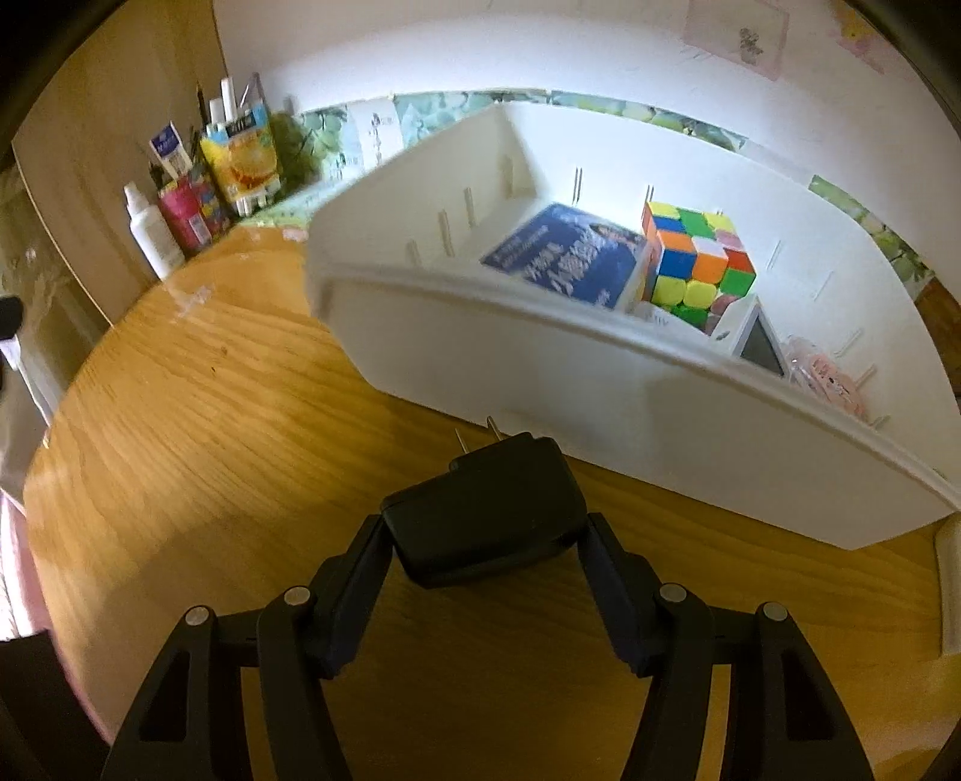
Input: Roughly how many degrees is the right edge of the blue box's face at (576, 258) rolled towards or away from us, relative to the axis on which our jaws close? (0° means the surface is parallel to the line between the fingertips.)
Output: Away by 4°
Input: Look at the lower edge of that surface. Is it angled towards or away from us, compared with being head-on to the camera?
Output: Towards
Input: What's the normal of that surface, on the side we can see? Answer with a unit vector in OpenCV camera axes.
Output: [0.06, -0.59, -0.80]
